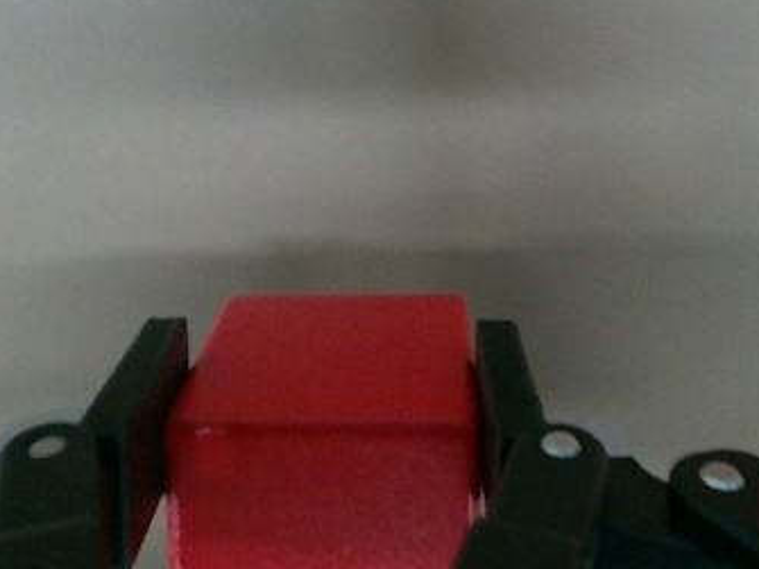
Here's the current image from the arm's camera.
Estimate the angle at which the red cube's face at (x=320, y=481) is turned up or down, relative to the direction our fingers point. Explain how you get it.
Normal (right, down, forward): x=-0.03, y=0.40, z=-0.92
Fingers: x=0.01, y=-0.36, z=0.93
Result: 3° down
